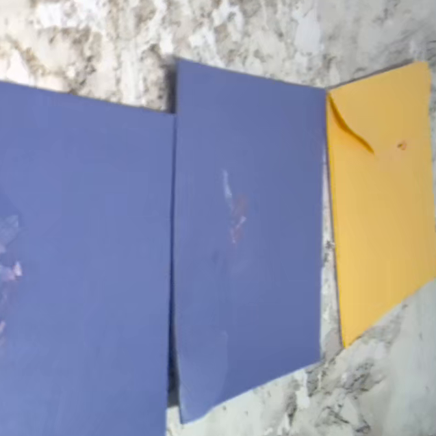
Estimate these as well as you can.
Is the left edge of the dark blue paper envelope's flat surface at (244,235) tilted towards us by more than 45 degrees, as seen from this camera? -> yes
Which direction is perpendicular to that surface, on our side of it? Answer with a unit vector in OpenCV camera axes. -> [0.91, 0.03, -0.42]
